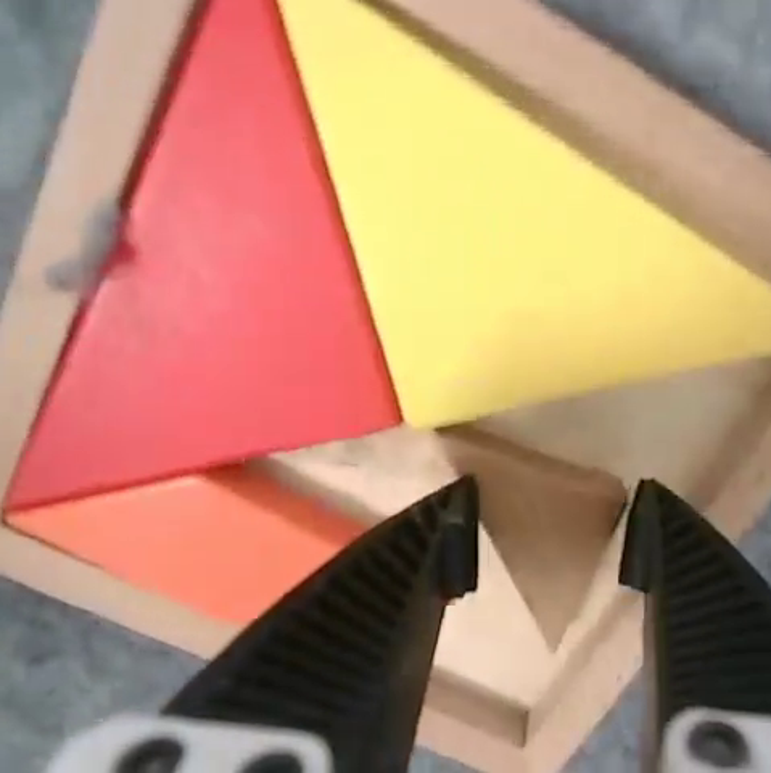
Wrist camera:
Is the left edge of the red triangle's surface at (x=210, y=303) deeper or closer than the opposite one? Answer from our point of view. deeper
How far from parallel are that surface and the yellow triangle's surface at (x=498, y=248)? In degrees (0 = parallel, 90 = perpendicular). 1 deg
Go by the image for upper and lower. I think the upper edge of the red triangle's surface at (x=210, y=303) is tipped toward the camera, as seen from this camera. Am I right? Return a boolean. true
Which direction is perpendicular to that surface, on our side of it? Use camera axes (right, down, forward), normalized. x=-0.18, y=0.34, z=-0.92
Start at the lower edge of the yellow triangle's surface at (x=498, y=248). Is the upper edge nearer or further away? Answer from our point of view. nearer
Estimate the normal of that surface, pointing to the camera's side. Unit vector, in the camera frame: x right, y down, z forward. x=-0.19, y=0.36, z=-0.91
